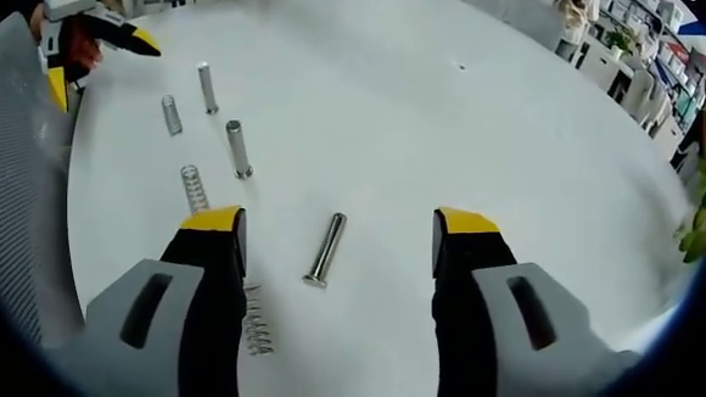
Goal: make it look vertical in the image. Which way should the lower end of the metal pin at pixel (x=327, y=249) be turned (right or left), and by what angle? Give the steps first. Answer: Ends: lower (x=312, y=285); upper (x=341, y=213)
Result: Turn it 22 degrees right
